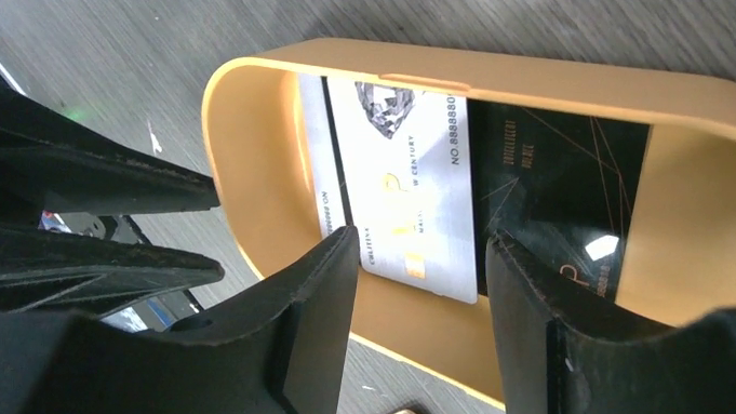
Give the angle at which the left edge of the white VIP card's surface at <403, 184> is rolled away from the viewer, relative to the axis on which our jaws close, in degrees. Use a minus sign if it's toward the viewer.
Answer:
28
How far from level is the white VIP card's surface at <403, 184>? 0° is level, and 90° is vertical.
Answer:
3°
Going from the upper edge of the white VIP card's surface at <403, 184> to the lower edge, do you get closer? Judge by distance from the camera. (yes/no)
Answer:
no
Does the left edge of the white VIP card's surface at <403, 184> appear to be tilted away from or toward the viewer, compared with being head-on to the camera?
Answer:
away
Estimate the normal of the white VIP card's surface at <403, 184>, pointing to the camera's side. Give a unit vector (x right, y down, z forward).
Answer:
[-0.57, 0.48, -0.67]
